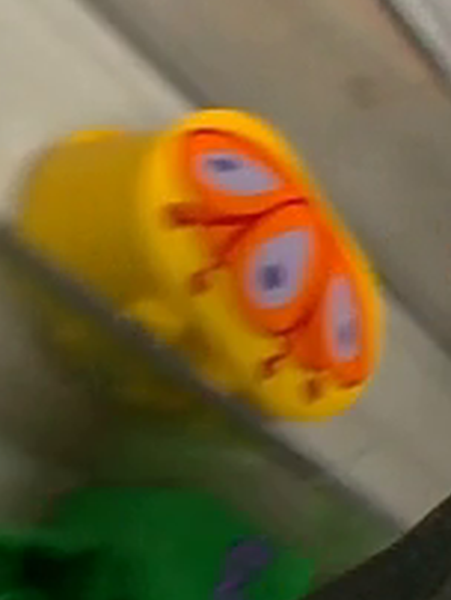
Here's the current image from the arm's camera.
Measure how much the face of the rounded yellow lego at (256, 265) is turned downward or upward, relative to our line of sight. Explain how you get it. Normal (right, down, forward): (0.67, -0.10, -0.74)
Result: up by 9 degrees
